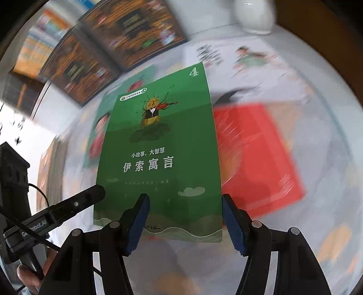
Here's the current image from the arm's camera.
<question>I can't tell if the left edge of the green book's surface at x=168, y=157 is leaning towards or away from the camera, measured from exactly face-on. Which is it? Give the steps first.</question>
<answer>Normal (right, down, forward): x=-0.36, y=-0.38, z=-0.85
Result: away</answer>
